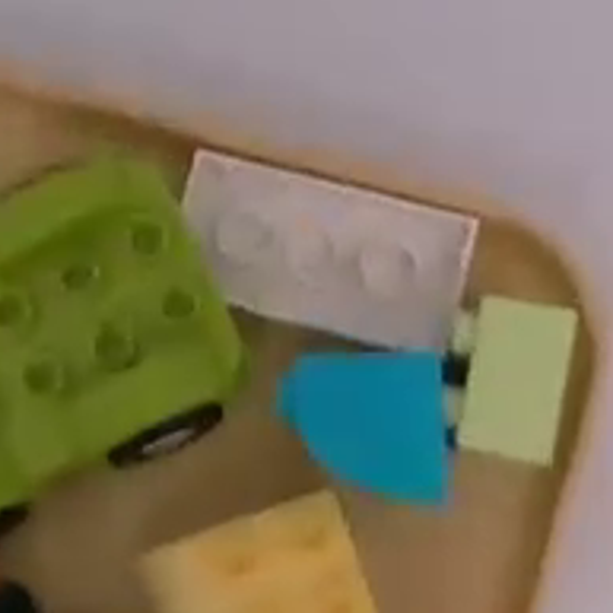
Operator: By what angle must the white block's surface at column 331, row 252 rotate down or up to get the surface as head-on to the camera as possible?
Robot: turn it down by 11 degrees
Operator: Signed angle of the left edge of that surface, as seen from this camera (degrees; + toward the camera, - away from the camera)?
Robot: -5
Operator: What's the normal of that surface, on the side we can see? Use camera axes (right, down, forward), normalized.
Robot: (-0.10, -0.16, -0.98)
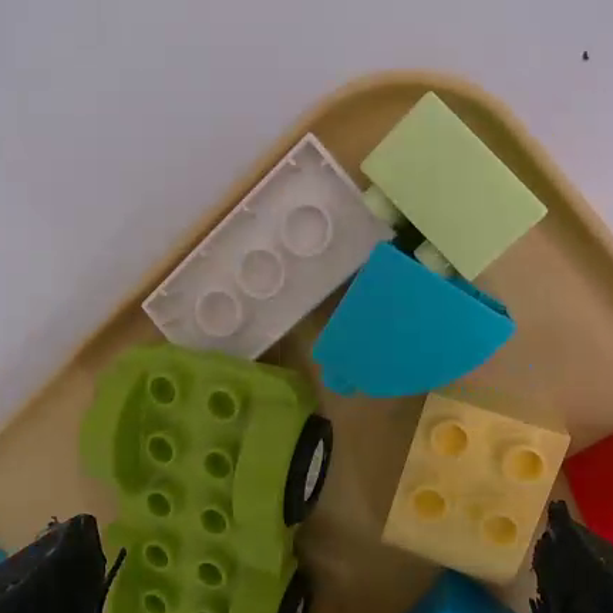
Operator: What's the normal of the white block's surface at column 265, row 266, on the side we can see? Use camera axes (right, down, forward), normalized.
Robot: (-0.32, 0.10, -0.94)
